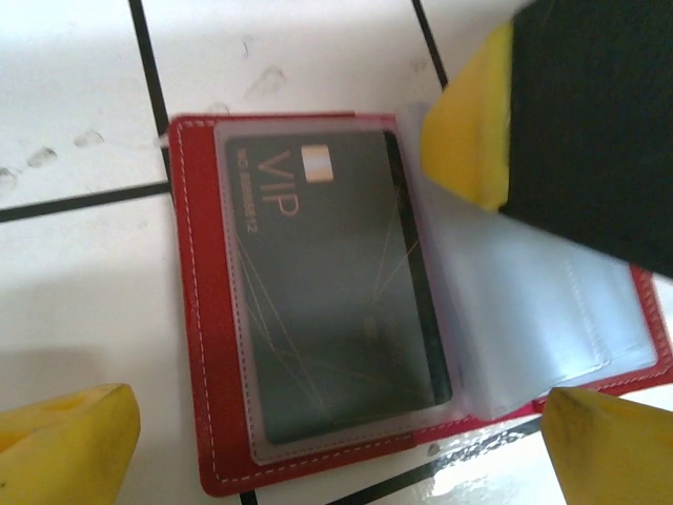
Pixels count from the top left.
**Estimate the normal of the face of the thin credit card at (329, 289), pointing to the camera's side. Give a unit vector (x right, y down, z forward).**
x=0.24, y=-0.22, z=-0.95

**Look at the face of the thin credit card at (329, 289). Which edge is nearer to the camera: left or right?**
the left edge

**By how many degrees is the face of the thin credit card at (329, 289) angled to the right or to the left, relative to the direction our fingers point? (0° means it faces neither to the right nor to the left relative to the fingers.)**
to the right by 18°

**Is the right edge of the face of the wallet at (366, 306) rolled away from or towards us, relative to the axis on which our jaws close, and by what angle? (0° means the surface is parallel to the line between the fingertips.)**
away from us by 12°

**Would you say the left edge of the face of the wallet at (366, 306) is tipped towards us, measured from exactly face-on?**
yes

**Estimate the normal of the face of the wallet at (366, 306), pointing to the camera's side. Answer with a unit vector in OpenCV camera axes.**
x=0.20, y=-0.21, z=-0.96

